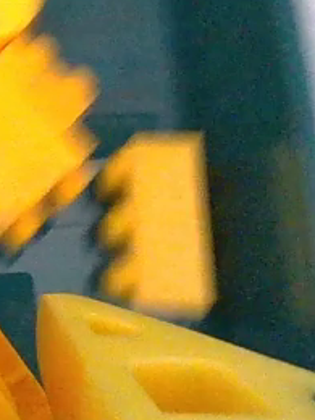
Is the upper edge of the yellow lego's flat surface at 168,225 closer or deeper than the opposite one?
deeper
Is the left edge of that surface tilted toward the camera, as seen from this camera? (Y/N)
Y
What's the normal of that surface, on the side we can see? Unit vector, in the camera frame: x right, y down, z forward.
x=0.27, y=-0.16, z=-0.95
